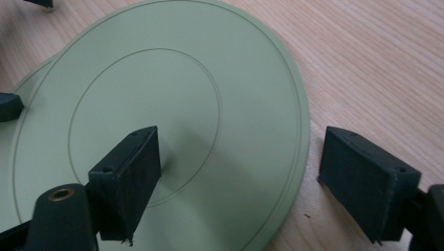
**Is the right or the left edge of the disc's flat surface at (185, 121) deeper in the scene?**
left

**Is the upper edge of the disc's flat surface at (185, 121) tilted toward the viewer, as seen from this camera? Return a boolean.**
false

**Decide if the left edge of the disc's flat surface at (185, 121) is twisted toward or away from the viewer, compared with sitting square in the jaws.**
away

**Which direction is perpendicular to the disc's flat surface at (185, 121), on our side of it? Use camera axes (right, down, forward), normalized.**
[-0.16, -0.27, -0.95]

